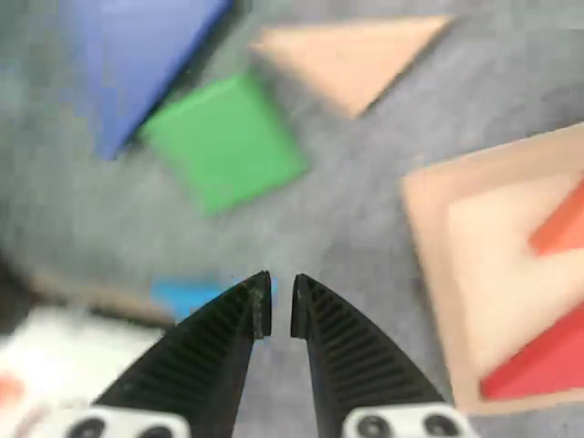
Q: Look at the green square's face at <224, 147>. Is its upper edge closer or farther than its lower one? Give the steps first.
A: Normal (right, down, forward): (-0.07, 0.50, -0.86)
Result: closer
